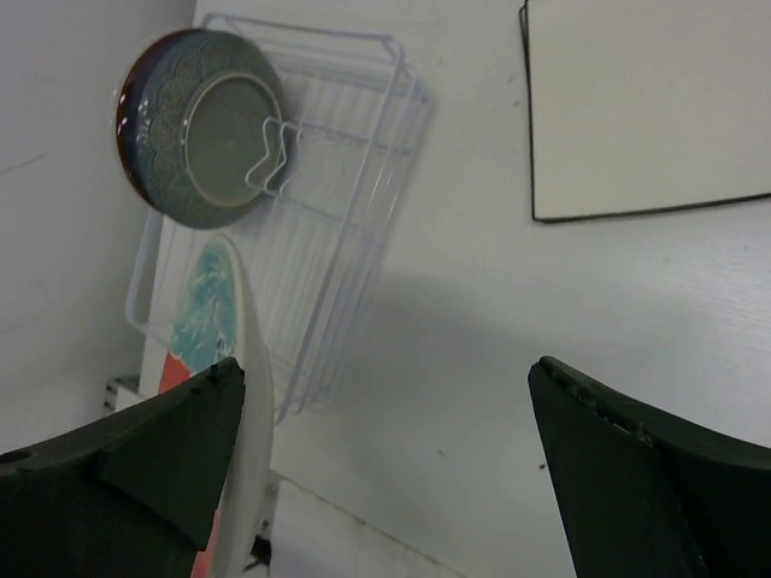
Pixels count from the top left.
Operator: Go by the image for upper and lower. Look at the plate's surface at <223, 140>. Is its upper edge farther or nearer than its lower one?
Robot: nearer
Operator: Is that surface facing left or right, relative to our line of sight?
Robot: right
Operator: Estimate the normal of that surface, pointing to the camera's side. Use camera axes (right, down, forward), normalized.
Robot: (0.81, 0.38, -0.44)
